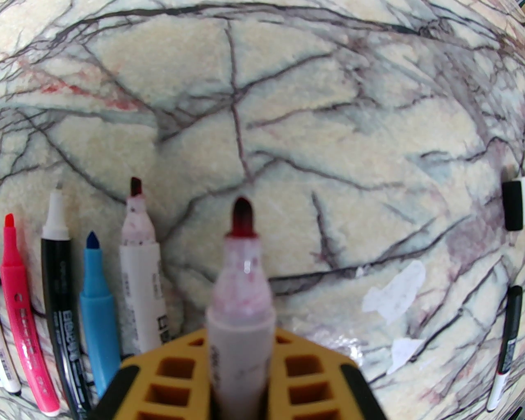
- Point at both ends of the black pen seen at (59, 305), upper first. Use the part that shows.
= (60, 184) and (85, 419)
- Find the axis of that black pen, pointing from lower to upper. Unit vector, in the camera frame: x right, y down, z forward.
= x=0.04, y=-1.00, z=0.05
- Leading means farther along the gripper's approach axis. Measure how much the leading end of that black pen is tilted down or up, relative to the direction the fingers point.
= Up by 58°.
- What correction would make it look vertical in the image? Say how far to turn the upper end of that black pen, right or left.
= Turn it right by 6°.
